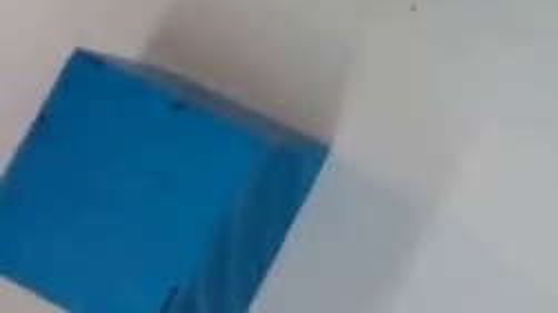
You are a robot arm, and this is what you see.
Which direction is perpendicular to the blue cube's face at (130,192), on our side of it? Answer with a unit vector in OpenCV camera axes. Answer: [-0.32, -0.08, -0.94]
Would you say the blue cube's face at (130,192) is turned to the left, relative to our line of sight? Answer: Yep.
